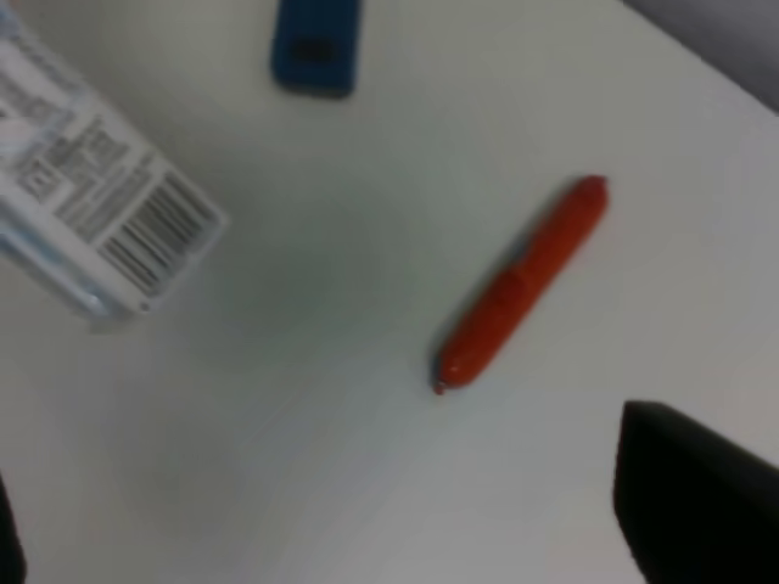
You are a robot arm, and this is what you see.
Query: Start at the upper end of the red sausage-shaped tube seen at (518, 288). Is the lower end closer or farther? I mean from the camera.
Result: closer
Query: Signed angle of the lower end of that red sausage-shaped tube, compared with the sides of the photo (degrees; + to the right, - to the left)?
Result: -38
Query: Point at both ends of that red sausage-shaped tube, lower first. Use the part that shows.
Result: (436, 392) and (605, 179)
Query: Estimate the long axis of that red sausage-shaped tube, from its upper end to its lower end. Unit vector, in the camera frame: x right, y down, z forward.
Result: (-0.62, 0.72, -0.32)
